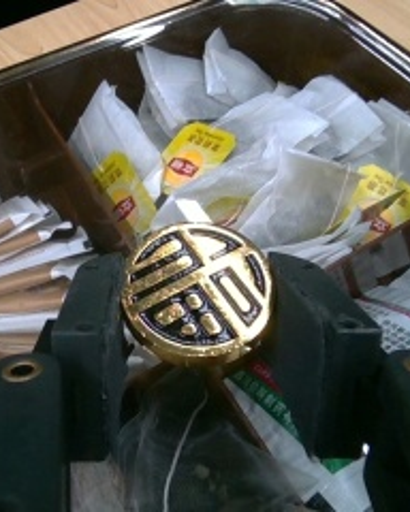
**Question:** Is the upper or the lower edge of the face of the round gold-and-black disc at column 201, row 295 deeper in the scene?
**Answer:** The upper edge.

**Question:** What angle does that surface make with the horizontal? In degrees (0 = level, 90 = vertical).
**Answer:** 3°.

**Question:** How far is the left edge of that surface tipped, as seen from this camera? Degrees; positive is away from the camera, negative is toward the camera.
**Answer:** 0

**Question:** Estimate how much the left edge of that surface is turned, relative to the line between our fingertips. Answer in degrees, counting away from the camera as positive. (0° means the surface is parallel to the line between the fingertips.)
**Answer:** 6

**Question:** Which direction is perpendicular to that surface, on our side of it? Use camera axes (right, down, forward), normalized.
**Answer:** [0.00, -0.52, -0.85]

